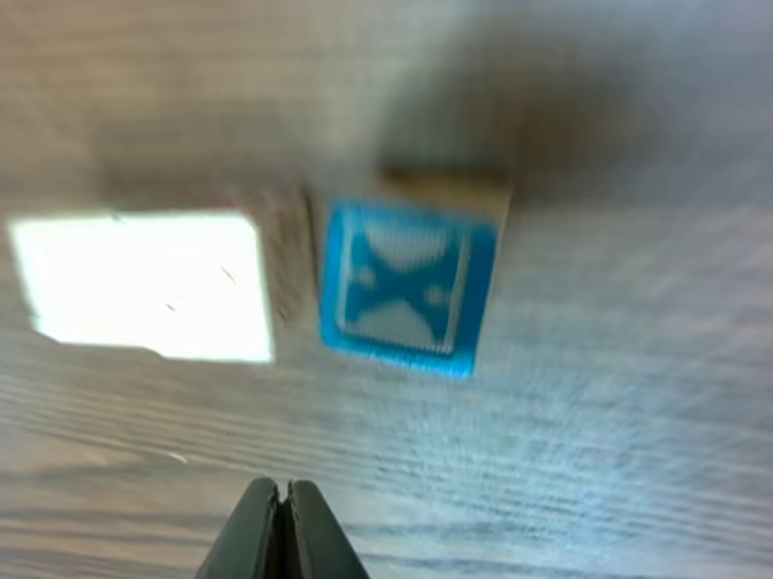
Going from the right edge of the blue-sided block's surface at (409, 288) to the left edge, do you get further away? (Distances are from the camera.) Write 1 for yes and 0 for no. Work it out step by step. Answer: Normal (right, down, forward): x=-0.19, y=0.29, z=-0.94
Result: 1
